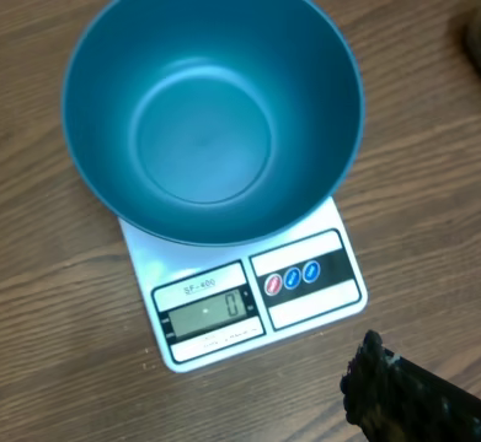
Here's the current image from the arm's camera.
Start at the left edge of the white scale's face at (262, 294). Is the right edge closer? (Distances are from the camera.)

No

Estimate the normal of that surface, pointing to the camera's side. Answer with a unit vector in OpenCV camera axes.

[0.19, -0.09, -0.98]

